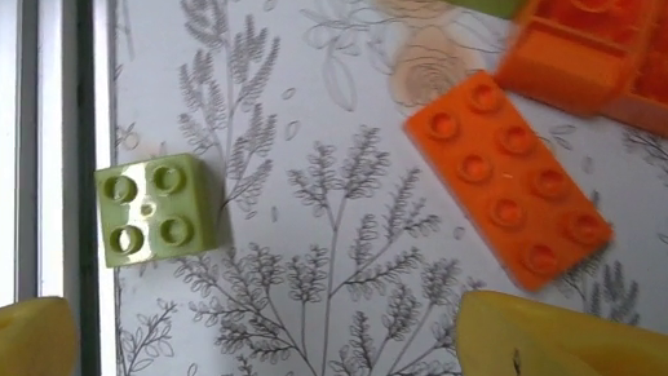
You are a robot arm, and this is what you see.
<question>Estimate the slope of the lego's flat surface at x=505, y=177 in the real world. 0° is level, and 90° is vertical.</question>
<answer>2 degrees</answer>
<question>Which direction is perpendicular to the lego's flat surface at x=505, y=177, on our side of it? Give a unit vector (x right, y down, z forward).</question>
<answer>[0.06, -0.07, -1.00]</answer>
